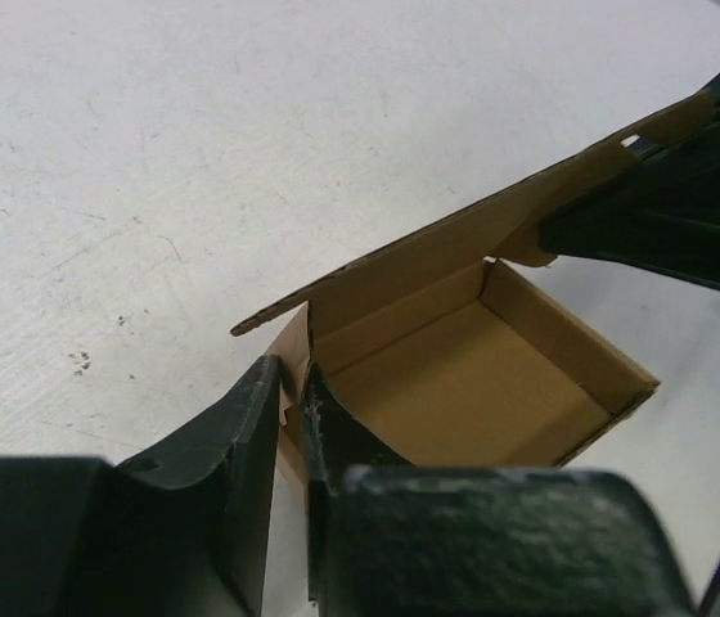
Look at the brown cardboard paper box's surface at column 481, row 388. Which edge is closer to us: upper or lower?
lower

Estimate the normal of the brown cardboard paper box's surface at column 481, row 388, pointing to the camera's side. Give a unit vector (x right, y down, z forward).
(0.04, -0.55, -0.83)

